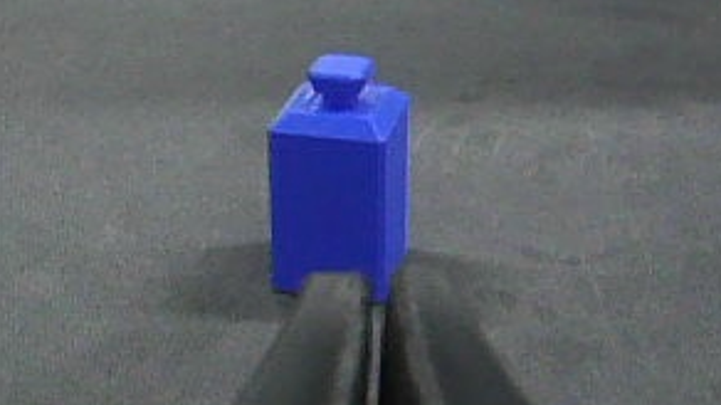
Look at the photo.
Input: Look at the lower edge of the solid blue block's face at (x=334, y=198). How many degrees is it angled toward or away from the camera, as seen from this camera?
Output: 26 degrees away
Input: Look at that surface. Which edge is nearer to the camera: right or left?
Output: right
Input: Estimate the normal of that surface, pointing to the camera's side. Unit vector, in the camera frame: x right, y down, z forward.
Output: (-0.23, 0.43, -0.87)
